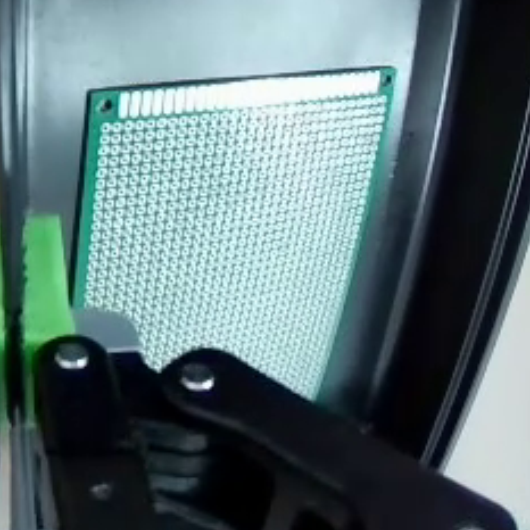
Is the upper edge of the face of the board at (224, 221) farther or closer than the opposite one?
closer
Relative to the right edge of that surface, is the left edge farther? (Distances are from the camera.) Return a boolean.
false
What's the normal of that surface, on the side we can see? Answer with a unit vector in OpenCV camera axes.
[0.43, 0.56, -0.71]
